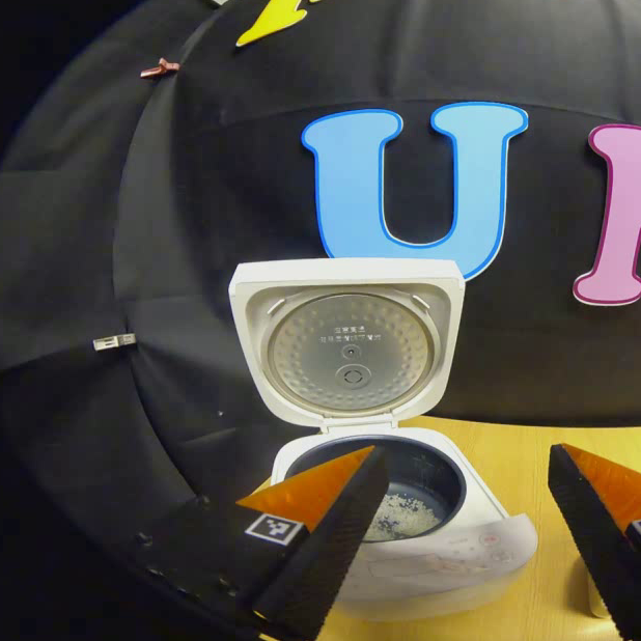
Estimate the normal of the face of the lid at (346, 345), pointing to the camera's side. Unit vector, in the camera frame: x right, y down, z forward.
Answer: x=0.02, y=0.59, z=-0.81
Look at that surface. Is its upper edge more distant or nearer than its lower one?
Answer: Nearer.
